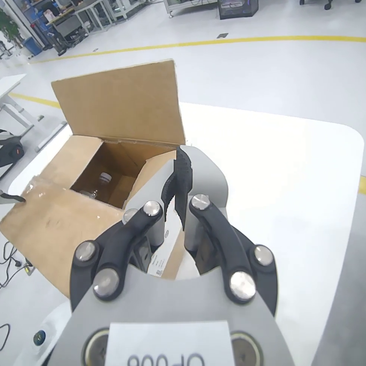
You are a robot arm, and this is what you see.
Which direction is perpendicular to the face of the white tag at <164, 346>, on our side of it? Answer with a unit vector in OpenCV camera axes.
x=0.03, y=-0.68, z=-0.73

